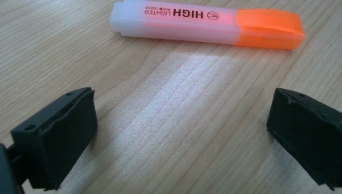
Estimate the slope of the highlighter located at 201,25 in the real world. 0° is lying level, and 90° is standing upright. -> 0 degrees
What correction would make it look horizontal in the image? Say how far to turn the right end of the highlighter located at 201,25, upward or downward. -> turn it 4 degrees up
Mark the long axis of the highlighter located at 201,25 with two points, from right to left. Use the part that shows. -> 305,32 and 110,19
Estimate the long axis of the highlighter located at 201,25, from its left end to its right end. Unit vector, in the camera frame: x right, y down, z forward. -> (1.00, 0.07, 0.00)
